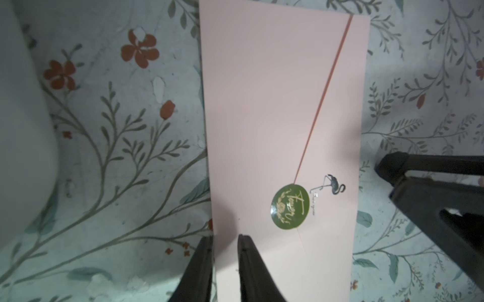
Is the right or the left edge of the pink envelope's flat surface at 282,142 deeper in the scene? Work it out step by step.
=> Normal (right, down, forward): x=0.30, y=0.13, z=-0.94
Result: right
